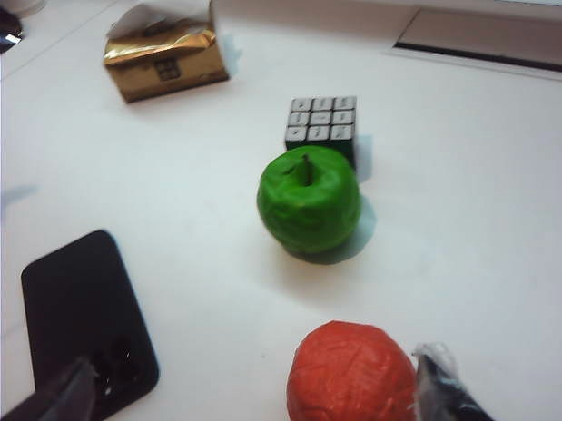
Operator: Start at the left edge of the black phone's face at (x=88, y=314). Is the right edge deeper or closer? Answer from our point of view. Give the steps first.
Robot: Normal (right, down, forward): [-0.17, -0.63, -0.76]
Result: closer
